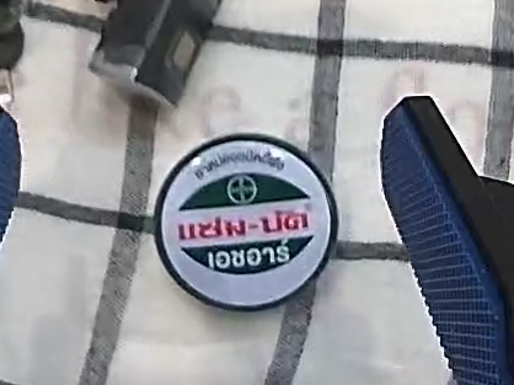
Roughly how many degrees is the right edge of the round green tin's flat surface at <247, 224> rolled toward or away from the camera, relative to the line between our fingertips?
6 deg toward
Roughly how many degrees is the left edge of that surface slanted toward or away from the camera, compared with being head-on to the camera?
2 deg away
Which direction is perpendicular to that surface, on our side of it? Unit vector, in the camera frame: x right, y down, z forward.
(-0.02, -0.01, -1.00)
